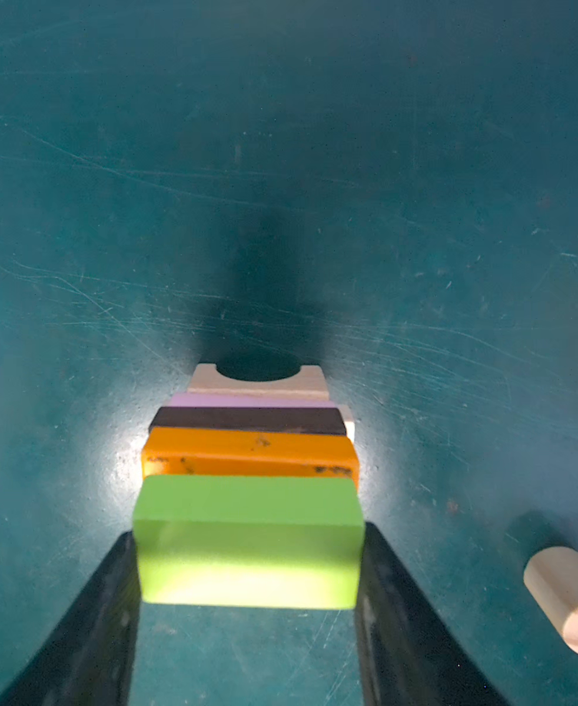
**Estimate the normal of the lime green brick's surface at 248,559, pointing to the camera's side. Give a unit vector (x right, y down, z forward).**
[0.09, 0.28, -0.96]

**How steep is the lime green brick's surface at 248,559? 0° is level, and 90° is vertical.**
3 degrees.

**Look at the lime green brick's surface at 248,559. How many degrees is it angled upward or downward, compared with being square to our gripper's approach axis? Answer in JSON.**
{"direction": "up", "degrees": 14}

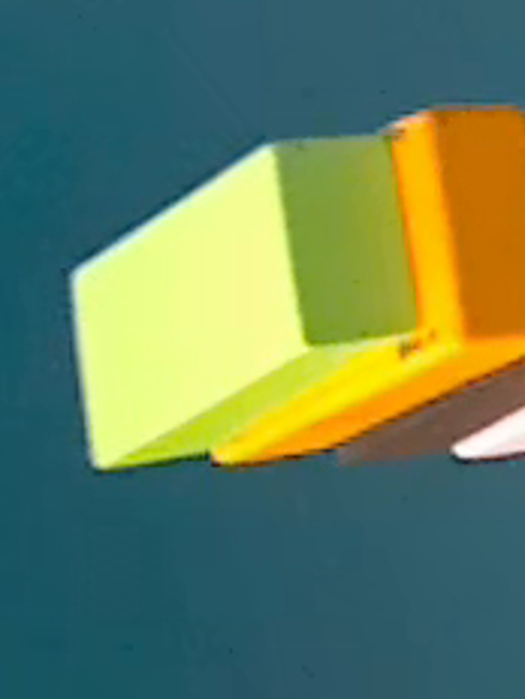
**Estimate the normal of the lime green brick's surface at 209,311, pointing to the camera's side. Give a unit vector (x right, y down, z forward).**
[-0.91, 0.07, -0.41]

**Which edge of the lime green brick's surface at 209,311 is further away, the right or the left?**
Left.

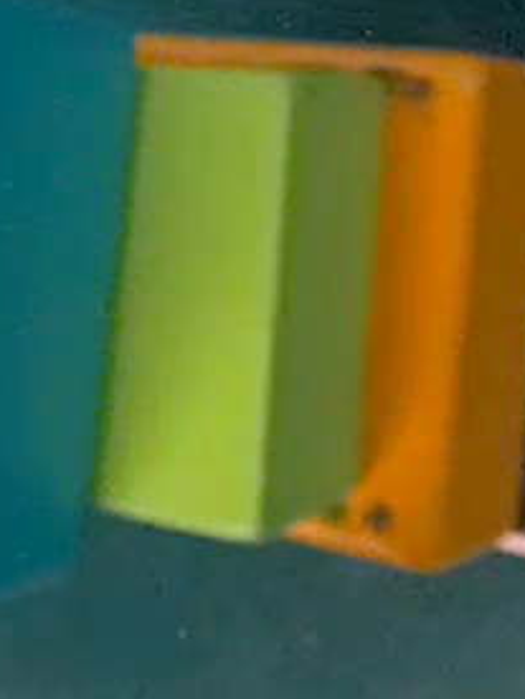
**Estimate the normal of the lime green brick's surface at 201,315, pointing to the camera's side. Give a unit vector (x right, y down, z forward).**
[-0.42, 0.07, -0.91]

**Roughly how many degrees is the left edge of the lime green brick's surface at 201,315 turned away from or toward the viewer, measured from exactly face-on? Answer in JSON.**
{"direction": "away", "degrees": 27}

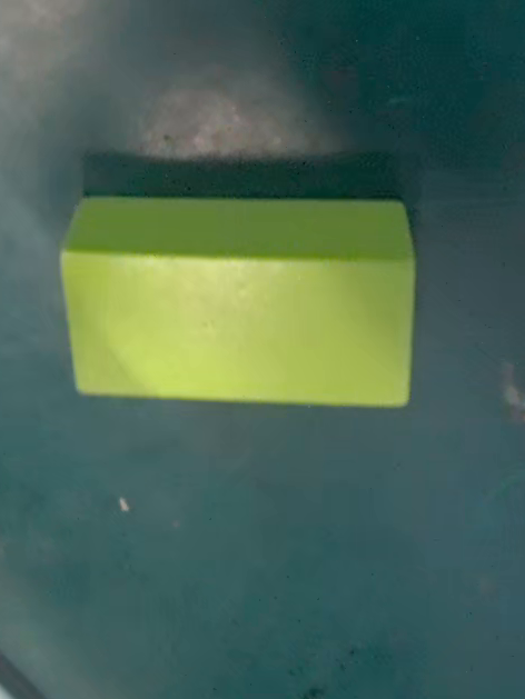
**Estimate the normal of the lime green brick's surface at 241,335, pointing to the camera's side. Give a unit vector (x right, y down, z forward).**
[-0.05, 0.67, -0.74]

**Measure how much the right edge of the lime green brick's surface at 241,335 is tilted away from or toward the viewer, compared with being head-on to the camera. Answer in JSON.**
{"direction": "toward", "degrees": 6}

